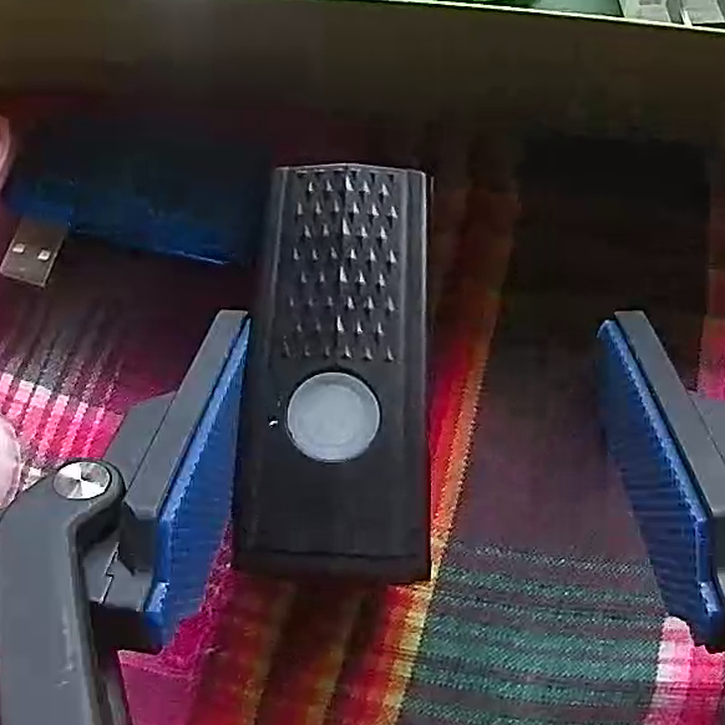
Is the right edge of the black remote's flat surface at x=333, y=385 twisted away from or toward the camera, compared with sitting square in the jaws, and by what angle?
0 degrees
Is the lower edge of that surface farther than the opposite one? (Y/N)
N
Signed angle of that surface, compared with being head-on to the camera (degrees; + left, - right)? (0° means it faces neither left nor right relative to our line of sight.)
7
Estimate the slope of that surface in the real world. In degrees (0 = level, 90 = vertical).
5 degrees
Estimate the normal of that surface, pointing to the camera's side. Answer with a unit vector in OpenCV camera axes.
[-0.08, -0.28, -0.96]
